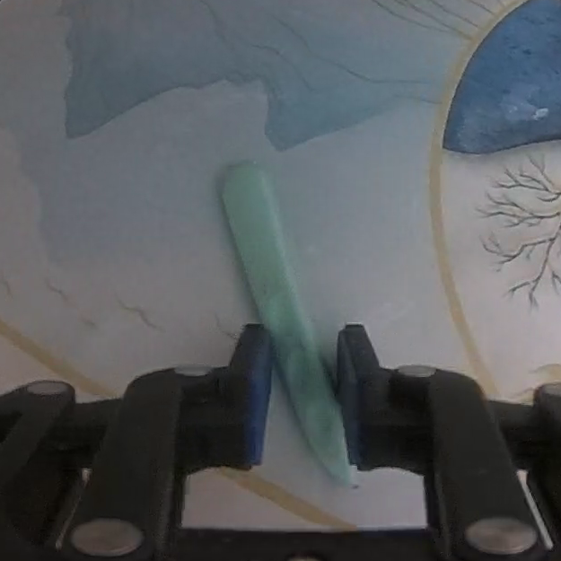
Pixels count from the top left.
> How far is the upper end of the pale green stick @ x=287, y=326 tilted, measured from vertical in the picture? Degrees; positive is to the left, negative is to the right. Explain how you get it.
Ends: upper x=236, y=164; lower x=341, y=487
Result: 18
